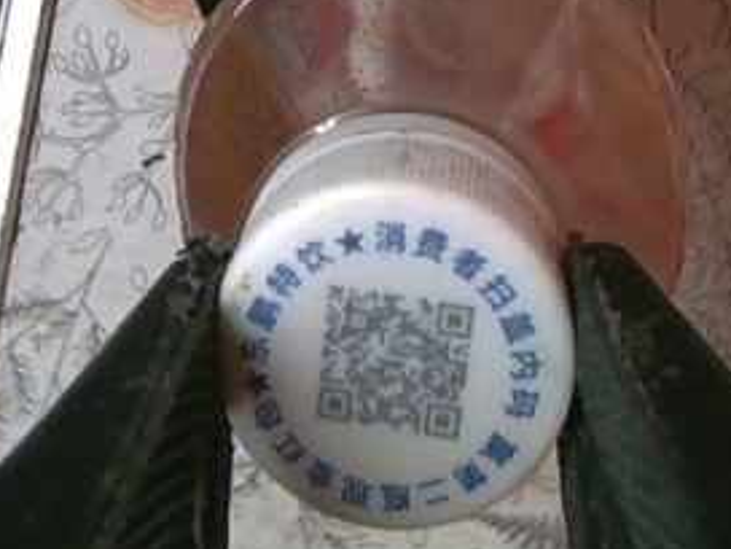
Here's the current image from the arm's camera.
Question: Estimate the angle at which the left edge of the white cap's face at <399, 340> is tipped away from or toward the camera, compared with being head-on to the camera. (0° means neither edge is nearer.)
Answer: Away by 7 deg.

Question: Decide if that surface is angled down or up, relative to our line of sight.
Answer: Down.

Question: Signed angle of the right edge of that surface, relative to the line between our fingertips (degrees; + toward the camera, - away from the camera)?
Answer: 7

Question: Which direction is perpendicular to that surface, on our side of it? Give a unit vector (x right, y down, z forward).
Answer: (-0.13, 0.47, -0.87)

